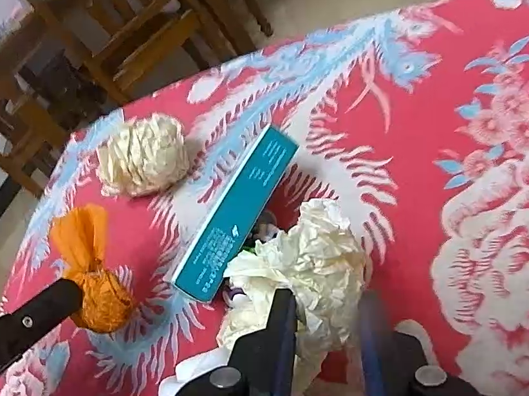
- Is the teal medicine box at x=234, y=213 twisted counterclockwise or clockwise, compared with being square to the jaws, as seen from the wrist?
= clockwise
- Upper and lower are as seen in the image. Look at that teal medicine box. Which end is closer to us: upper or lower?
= the lower end
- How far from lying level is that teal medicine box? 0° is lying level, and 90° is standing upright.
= 0°
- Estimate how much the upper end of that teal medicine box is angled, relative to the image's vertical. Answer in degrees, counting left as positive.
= -31
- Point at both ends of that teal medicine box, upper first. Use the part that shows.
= x=284, y=134 and x=187, y=294
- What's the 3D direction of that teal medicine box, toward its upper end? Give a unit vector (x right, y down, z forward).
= [0.48, -0.81, 0.33]
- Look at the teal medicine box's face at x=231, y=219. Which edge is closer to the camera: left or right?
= the left edge
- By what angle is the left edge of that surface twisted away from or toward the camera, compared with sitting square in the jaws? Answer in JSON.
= {"direction": "toward", "degrees": 27}
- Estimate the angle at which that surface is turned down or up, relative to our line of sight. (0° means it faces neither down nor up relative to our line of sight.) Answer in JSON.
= {"direction": "up", "degrees": 8}
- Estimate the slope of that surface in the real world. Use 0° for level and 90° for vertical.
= 54°
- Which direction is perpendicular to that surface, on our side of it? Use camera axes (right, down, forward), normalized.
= [0.32, -0.18, -0.93]
